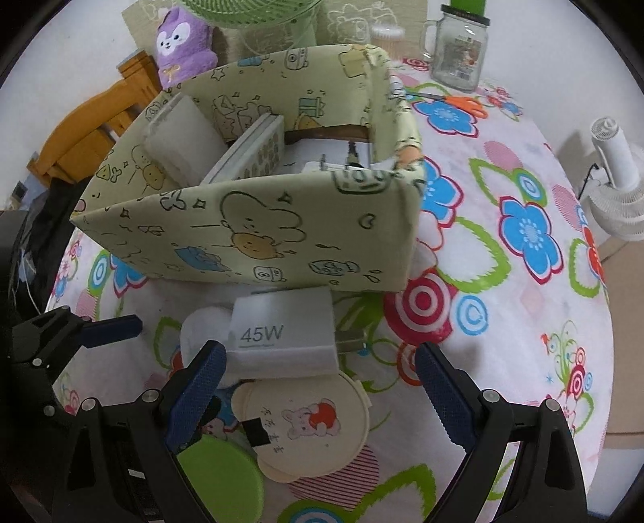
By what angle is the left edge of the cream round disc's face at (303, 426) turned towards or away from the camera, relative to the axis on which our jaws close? 6 degrees away from the camera
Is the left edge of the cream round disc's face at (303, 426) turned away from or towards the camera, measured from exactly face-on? Away from the camera
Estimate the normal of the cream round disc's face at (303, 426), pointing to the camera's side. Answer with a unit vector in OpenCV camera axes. [-0.10, -0.43, -0.90]
